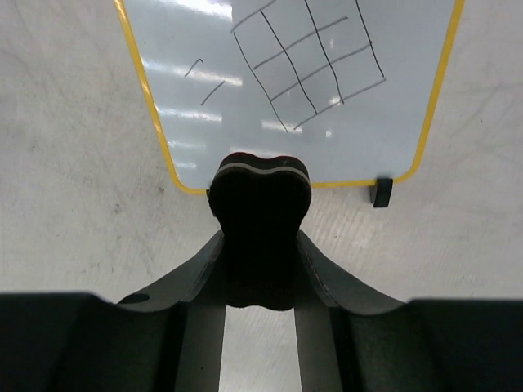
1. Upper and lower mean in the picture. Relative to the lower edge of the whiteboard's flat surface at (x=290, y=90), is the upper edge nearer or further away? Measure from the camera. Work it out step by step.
Normal (right, down, forward): [-0.01, 0.63, -0.78]
Result: nearer
